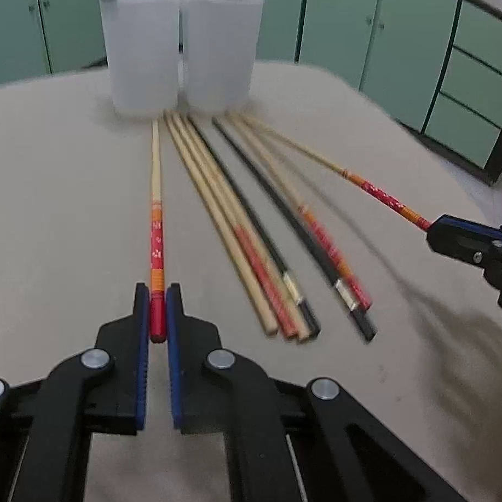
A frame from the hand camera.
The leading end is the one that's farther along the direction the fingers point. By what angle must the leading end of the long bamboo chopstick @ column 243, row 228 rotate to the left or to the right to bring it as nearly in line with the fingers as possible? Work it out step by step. Ends: upper column 178, row 117; lower column 301, row 341
Axis, lower to upper (right, down, forward): (-0.40, -0.74, 0.54)
Fingers: (-0.27, -0.37, 0.89)
Result: Turn it 14° to the right.
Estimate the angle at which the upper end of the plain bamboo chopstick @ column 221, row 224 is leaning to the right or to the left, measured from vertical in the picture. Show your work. Ends: upper column 163, row 116; lower column 273, row 333
Result: 27° to the left.
